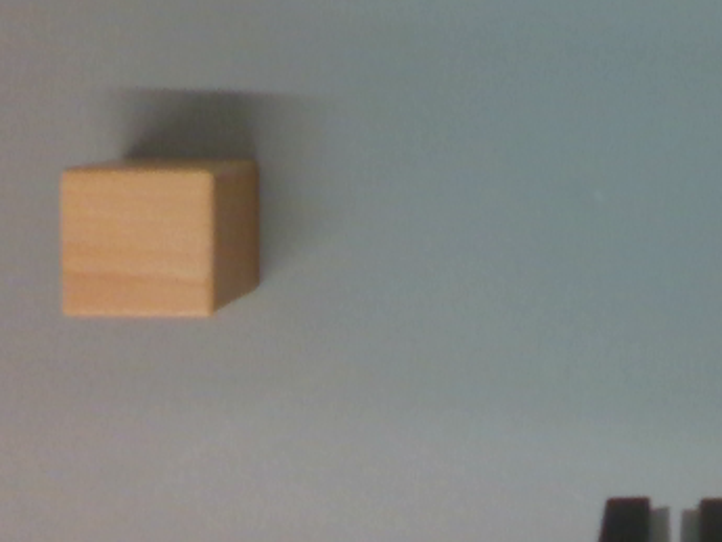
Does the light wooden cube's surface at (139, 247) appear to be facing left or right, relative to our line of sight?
left
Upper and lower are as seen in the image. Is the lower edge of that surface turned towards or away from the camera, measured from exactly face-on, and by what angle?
7° away from the camera
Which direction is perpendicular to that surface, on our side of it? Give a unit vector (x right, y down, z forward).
(-0.23, 0.14, -0.96)
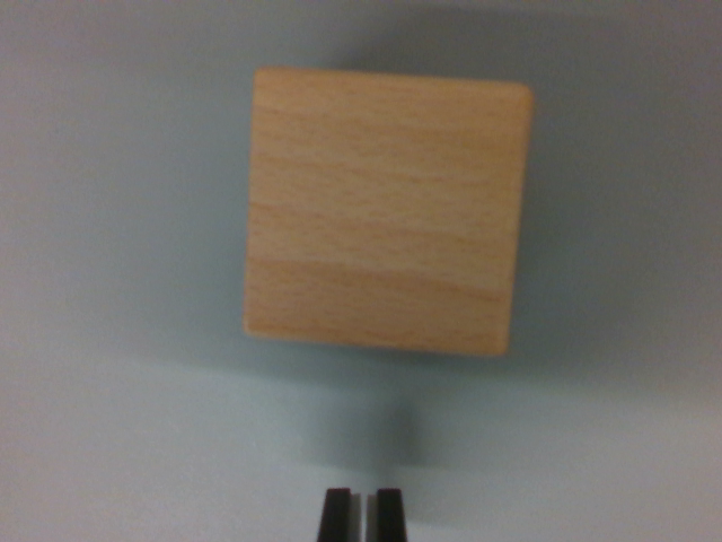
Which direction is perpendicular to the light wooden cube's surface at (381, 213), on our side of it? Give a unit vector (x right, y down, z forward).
(-0.06, 0.11, -0.99)
